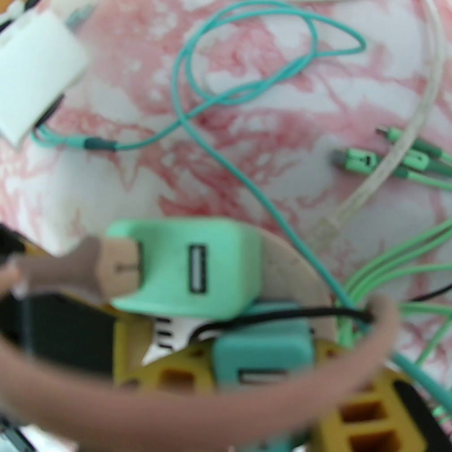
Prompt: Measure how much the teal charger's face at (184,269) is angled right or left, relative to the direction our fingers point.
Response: 7° left

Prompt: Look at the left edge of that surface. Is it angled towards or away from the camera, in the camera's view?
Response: Away

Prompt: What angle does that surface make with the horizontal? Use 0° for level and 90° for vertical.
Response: 5°

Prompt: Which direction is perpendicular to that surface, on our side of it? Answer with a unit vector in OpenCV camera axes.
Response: x=-0.24, y=-0.12, z=-0.96

